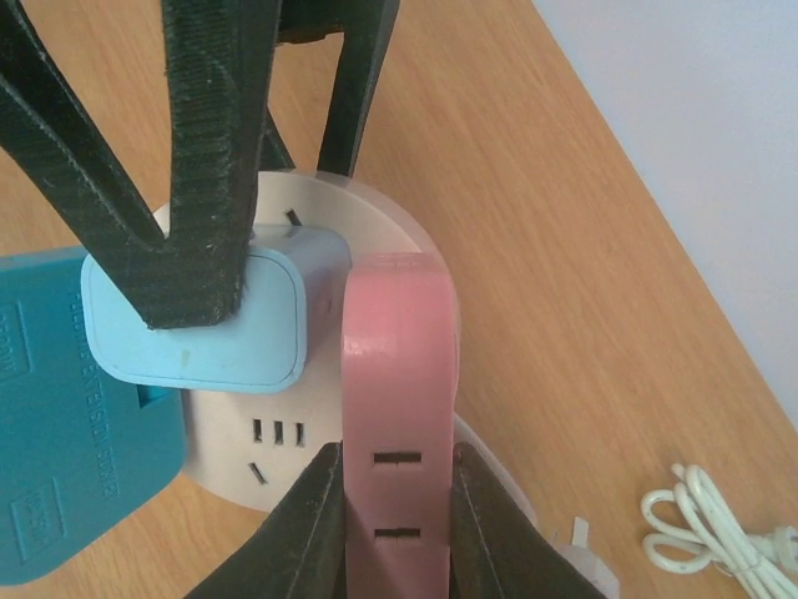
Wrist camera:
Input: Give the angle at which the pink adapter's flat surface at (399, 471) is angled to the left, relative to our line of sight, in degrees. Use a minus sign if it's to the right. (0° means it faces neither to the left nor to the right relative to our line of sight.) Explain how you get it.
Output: Normal (right, down, forward): (0.04, 0.13, -0.99)
Result: -2
